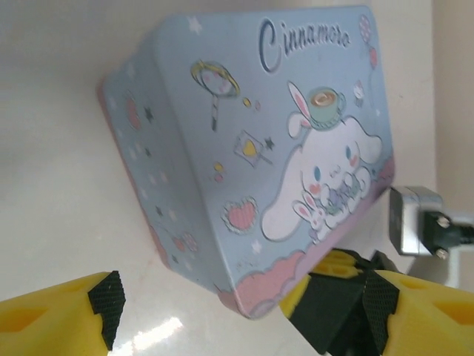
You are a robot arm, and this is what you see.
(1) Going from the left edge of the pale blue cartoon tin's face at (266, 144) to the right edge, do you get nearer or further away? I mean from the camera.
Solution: Further away.
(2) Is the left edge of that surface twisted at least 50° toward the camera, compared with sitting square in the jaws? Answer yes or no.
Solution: No.
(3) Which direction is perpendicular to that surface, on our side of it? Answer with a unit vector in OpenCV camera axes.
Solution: (0.64, 0.03, -0.76)
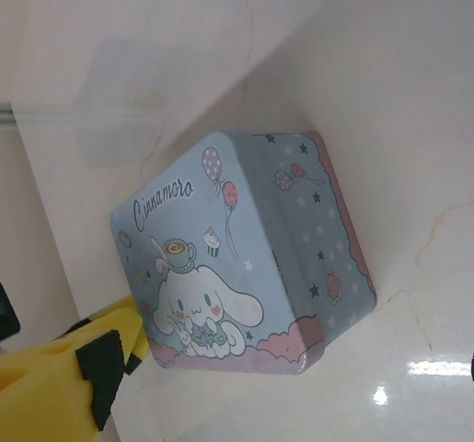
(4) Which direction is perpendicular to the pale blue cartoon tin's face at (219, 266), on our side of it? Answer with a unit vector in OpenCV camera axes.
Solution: (-0.74, 0.20, -0.64)
